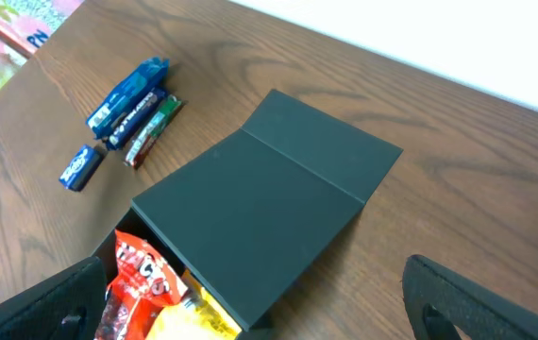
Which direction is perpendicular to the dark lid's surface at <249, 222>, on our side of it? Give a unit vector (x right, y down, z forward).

(0.00, -0.70, -0.72)

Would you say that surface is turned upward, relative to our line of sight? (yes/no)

Yes.

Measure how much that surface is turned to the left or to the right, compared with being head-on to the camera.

To the left by 3°.

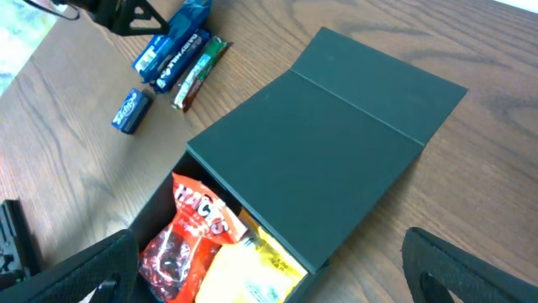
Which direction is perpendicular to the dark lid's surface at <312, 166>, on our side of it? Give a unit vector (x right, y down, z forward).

(-0.05, -0.59, -0.81)

